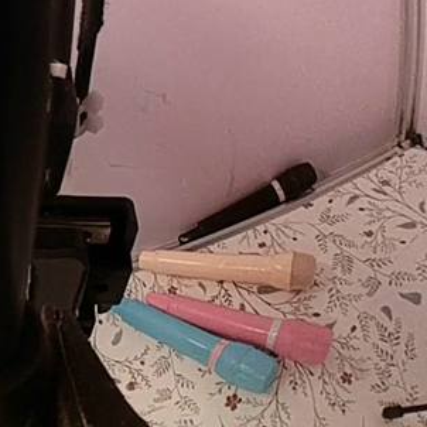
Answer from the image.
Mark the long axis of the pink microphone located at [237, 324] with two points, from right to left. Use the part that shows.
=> [328, 349] and [147, 296]
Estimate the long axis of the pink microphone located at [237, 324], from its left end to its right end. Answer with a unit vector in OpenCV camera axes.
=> x=0.91, y=0.19, z=-0.37
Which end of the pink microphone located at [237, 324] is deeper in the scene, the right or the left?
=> left
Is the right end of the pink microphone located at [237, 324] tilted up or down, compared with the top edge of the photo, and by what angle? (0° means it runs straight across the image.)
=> 16° down
